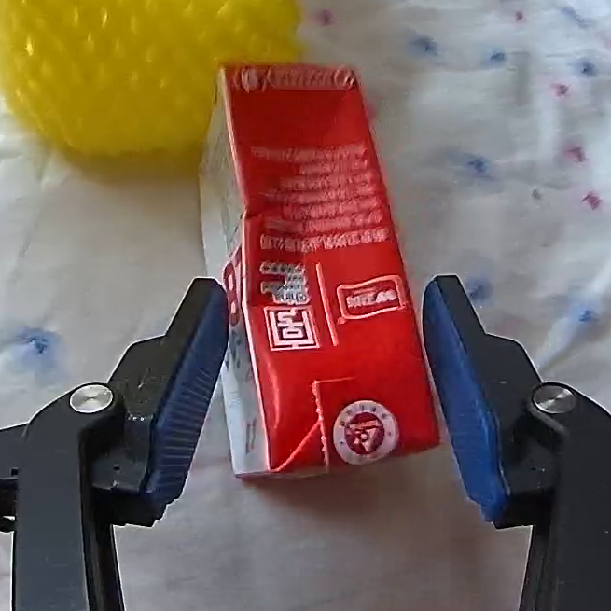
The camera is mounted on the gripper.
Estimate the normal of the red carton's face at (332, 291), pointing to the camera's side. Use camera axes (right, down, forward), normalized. [0.13, -0.23, -0.97]
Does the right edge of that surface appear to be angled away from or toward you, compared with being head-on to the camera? Away from me
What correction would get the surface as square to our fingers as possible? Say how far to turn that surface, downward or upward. Turn it 45 degrees downward
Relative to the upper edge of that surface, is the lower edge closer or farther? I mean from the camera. Closer
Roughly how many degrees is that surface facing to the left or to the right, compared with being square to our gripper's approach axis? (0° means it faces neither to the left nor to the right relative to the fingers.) 11 degrees to the right
